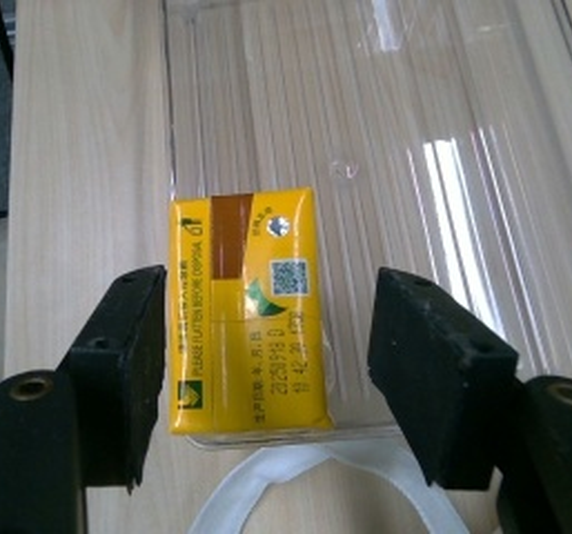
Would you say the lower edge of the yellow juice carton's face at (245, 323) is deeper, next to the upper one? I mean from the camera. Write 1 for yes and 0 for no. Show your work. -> Normal (right, down, forward): (-0.01, -0.28, -0.96)
Result: 0
